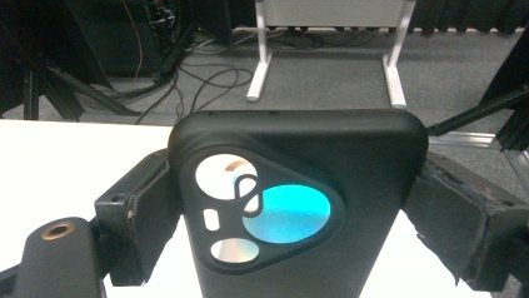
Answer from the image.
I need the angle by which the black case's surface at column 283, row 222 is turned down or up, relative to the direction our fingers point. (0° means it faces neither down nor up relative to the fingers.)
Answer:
9° down
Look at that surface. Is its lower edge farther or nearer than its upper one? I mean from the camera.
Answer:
farther
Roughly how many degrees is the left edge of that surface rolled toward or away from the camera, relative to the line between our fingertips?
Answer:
1° toward
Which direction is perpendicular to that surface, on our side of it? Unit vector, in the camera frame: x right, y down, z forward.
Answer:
[0.02, 0.46, -0.89]
